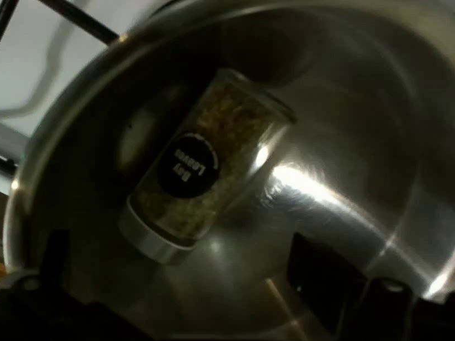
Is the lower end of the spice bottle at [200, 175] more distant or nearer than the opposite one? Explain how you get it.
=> Ends: lower [138, 251]; upper [267, 92]
Axis, upper to lower (right, down, forward): [-0.62, 0.78, 0.09]
Result: More distant
